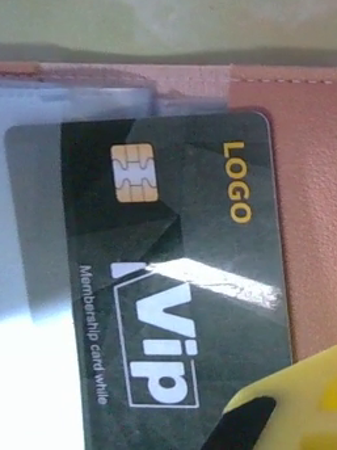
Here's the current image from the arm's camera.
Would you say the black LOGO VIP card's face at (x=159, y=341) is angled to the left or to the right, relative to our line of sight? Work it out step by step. Normal (right, down, forward): [-0.56, 0.26, -0.79]
Result: Left.
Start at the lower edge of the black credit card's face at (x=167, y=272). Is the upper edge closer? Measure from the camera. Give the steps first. Normal (right, down, forward): [-0.56, 0.24, -0.79]
Result: Yep.
